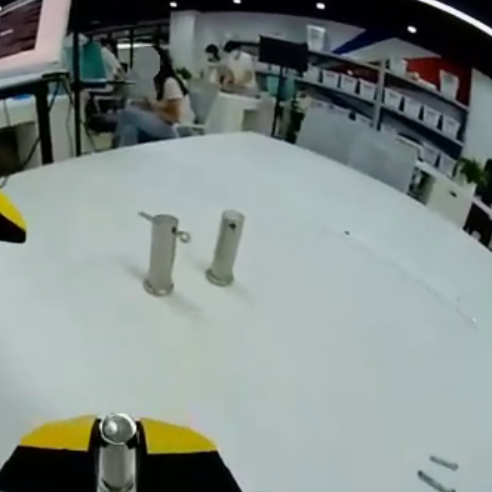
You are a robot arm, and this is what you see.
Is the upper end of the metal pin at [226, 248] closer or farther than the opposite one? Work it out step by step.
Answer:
Ends: upper [234, 211]; lower [217, 285]
Axis, lower to upper (right, down, forward): [0.23, -0.85, -0.48]
Result: closer
